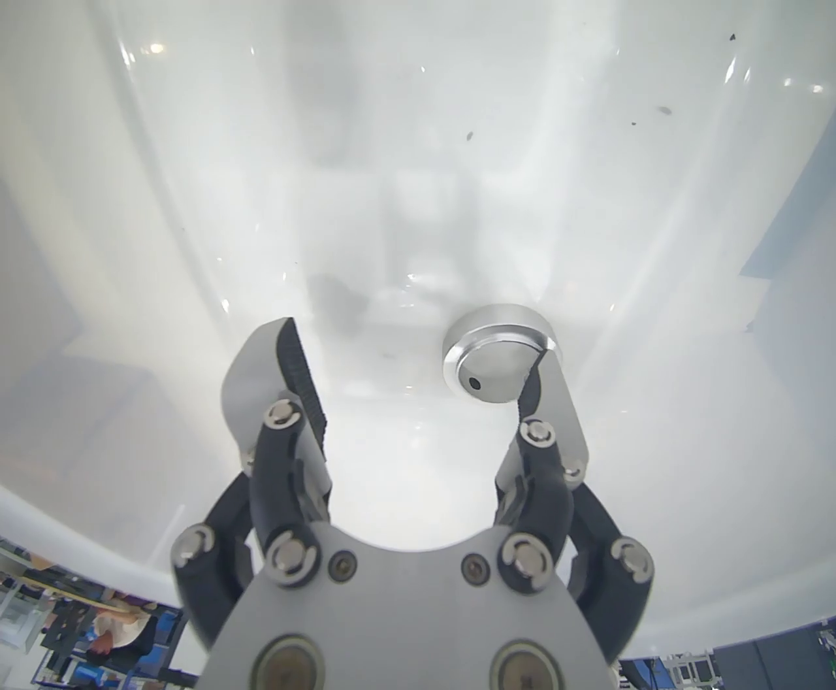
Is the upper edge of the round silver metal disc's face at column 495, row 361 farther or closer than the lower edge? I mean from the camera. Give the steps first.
Normal (right, down, forward): (-0.09, 0.51, -0.85)
Result: Closer
